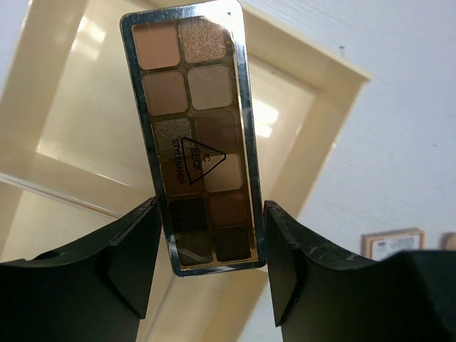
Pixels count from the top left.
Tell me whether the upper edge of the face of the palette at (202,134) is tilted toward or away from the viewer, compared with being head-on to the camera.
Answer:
toward
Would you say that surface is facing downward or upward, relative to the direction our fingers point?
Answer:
up
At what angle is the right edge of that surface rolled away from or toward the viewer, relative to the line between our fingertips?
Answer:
3 deg away
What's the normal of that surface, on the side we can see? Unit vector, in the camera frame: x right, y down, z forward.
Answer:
(0.05, 0.31, -0.95)
